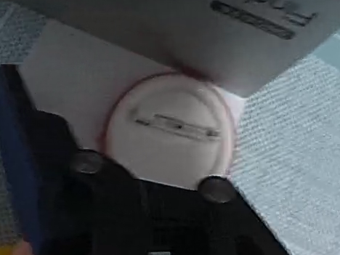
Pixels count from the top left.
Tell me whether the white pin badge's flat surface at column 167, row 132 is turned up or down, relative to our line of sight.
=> Up.
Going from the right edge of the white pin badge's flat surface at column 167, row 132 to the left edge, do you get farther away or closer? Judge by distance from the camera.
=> Closer.
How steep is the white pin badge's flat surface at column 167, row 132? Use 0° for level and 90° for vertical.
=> 2°.
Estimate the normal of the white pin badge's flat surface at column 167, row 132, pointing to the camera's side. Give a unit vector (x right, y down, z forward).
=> x=0.29, y=-0.15, z=-0.94
